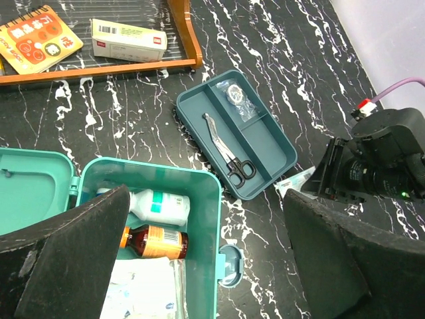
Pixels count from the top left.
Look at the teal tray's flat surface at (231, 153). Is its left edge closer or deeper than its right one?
Closer.
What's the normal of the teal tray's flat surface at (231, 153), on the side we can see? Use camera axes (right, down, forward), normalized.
x=0.34, y=-0.27, z=-0.90
